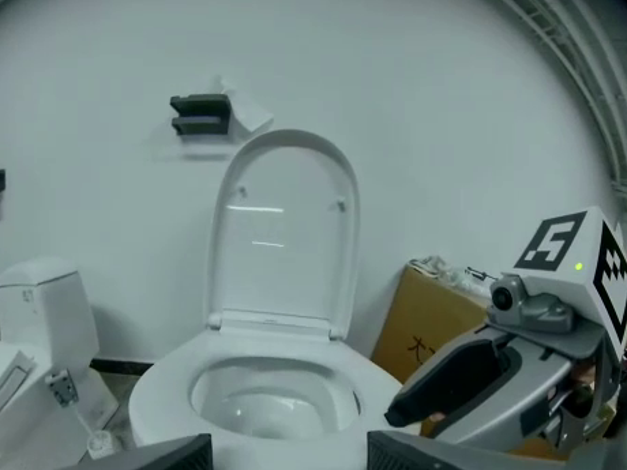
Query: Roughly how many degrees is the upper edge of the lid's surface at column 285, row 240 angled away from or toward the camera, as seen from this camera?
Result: away from the camera by 5 degrees
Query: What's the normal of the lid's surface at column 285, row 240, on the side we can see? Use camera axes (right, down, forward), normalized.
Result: (0.17, -0.11, -0.98)
